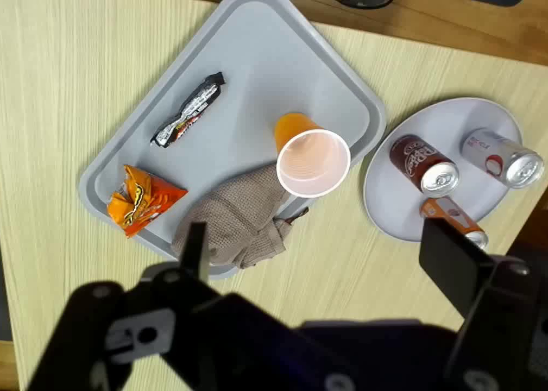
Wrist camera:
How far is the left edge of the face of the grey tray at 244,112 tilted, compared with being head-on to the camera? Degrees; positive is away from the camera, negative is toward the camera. -7
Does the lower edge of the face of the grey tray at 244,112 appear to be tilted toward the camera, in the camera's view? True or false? False
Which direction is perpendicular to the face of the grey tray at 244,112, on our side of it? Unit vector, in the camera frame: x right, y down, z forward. [0.18, 0.50, -0.85]
